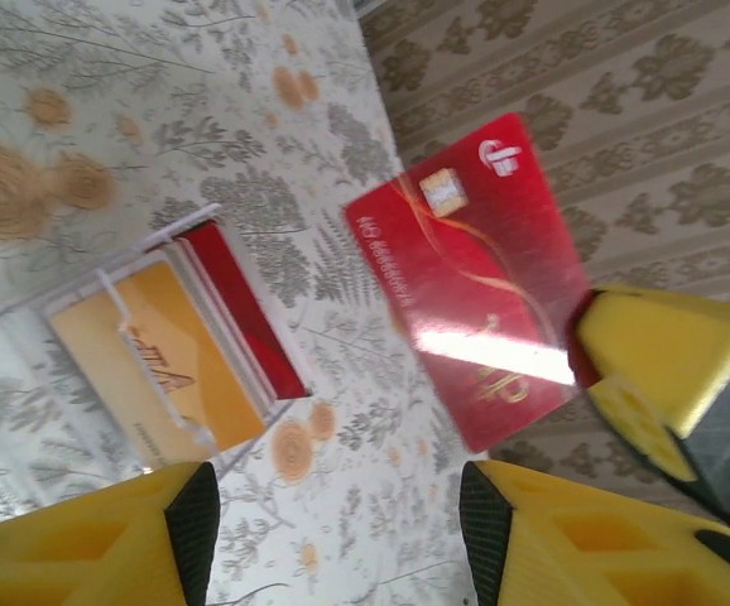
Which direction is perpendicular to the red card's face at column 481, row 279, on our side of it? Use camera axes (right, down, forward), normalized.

(0.18, 0.22, -0.96)

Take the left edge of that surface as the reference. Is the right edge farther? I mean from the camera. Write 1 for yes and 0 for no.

1

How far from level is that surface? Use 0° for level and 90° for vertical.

56°

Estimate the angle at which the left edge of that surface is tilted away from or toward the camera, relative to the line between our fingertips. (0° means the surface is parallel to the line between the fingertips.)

Toward by 7°

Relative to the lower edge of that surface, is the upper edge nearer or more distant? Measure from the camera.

Nearer

